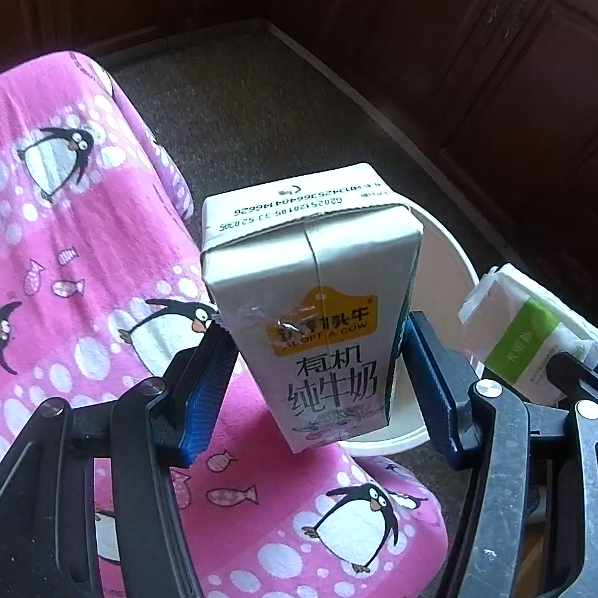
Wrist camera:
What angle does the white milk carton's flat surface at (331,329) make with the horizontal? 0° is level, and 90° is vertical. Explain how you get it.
Normal (right, down, forward): [0.20, 0.71, -0.68]
Up: [0.18, -0.31, -0.93]
Result: 63 degrees
